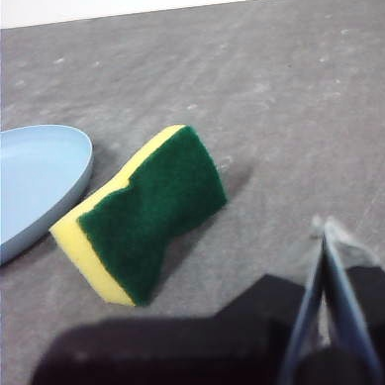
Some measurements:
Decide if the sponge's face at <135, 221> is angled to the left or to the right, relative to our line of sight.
right

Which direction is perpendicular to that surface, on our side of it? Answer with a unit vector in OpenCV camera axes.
(0.82, 0.05, -0.57)

